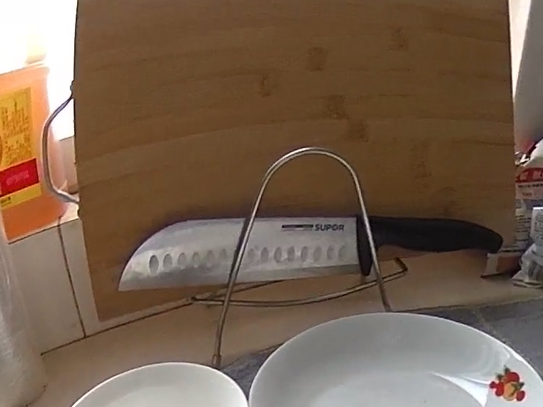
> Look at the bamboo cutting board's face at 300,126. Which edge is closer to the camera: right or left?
left
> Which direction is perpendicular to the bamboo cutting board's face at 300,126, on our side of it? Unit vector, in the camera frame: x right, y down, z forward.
[0.25, -0.05, -0.97]
